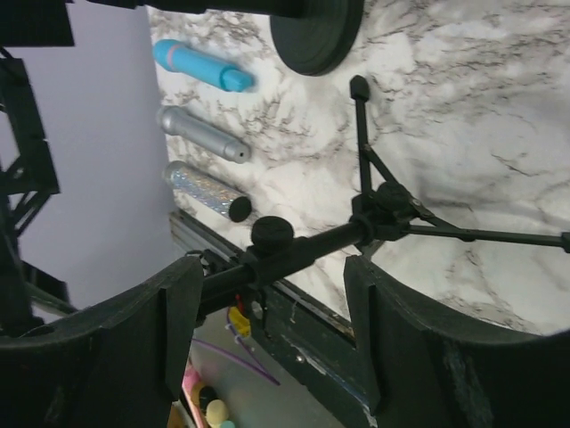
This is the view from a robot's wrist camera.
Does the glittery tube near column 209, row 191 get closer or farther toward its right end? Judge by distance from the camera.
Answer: closer
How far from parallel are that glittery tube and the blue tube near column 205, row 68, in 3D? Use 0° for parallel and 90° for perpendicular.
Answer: 10 degrees
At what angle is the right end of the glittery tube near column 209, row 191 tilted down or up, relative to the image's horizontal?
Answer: 31 degrees down
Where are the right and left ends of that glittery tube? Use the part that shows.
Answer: column 249, row 215 and column 167, row 166
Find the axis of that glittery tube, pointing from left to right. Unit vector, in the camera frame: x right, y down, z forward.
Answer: x=0.63, y=0.33, z=-0.71
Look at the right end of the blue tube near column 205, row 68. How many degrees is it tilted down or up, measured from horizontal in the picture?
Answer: 21 degrees down
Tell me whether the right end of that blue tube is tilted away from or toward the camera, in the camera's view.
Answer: toward
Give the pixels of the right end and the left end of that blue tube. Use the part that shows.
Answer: column 252, row 86 and column 153, row 48
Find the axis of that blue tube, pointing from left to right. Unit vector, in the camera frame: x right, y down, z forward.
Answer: x=0.66, y=0.45, z=-0.60
